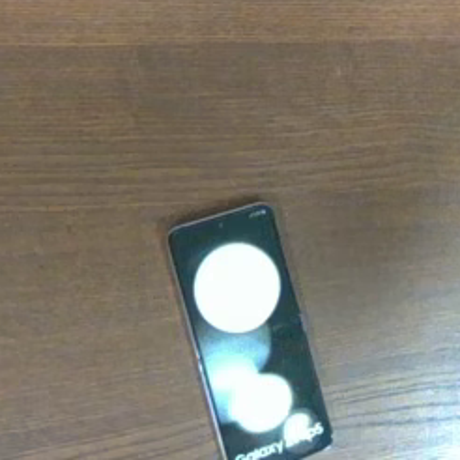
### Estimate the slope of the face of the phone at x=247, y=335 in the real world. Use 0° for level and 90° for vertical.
1 deg.

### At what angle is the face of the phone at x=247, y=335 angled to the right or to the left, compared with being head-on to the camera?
13 deg right.

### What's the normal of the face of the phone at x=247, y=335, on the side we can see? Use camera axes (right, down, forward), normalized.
(0.19, 0.05, -0.98)

